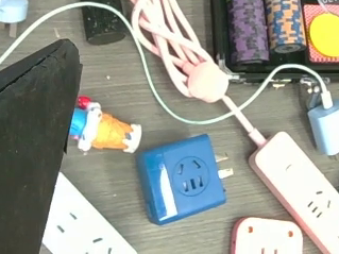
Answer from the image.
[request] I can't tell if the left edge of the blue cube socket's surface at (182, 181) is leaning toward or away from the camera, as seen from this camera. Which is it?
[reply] toward
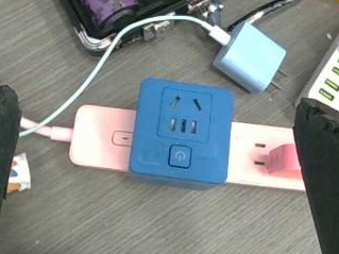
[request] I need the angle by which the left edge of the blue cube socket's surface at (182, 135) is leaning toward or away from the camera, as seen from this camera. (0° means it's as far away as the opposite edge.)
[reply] toward by 6 degrees
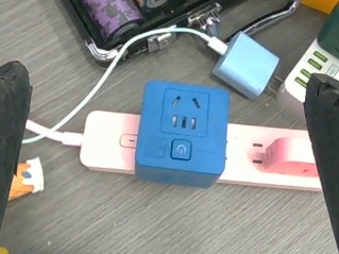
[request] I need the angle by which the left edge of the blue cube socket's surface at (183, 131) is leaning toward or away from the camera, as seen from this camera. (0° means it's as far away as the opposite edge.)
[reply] toward by 4 degrees
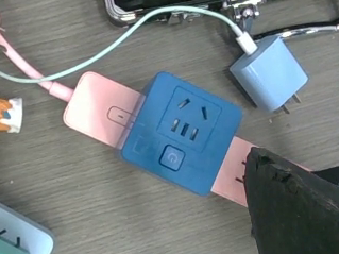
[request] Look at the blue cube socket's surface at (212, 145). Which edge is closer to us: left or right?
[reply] left
